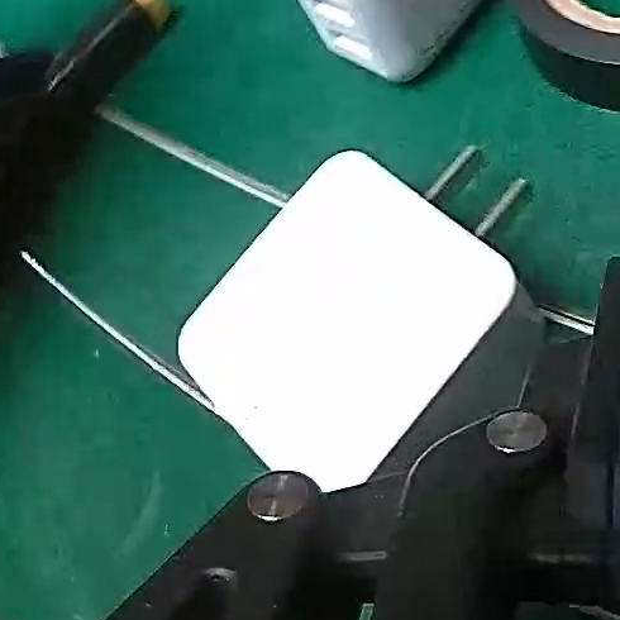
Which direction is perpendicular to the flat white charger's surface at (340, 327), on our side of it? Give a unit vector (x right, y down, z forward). [-0.47, -0.39, -0.79]
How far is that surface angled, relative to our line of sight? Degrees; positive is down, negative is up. -24
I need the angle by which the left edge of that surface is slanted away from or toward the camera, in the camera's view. Away by 28 deg.
